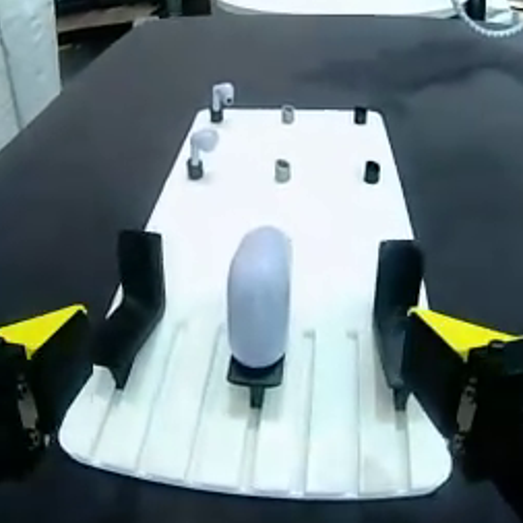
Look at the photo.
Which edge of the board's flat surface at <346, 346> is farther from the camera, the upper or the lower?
Upper.
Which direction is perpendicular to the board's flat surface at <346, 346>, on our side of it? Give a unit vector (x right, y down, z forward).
x=-0.02, y=-0.71, z=-0.71
